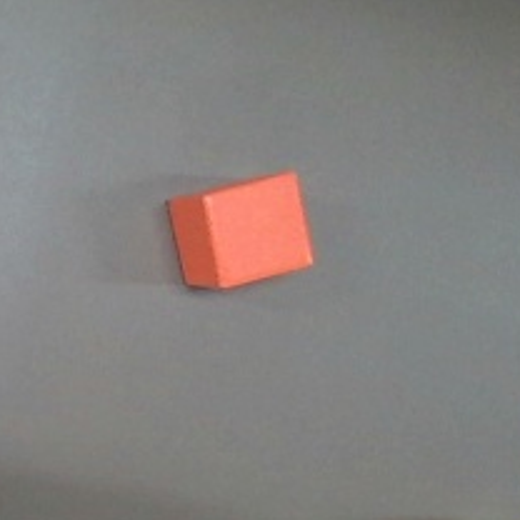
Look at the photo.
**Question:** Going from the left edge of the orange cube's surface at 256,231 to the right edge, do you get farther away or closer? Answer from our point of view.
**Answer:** farther away

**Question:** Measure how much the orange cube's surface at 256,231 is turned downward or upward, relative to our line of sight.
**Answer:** 4 deg down

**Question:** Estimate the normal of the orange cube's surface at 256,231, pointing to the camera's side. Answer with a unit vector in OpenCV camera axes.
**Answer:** x=0.43, y=0.09, z=-0.90

